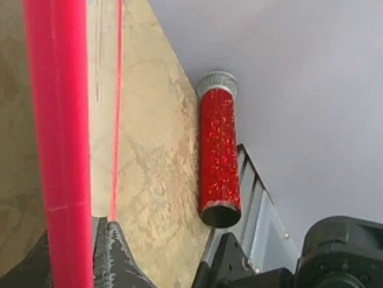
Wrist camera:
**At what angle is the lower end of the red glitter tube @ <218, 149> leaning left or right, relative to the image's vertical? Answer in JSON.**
{"direction": "right", "degrees": 1}

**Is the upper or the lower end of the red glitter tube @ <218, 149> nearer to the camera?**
Lower

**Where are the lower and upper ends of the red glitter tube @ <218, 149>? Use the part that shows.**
<219, 227> and <217, 71>

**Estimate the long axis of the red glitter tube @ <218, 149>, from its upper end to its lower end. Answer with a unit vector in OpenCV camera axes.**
(-0.03, 0.68, -0.73)

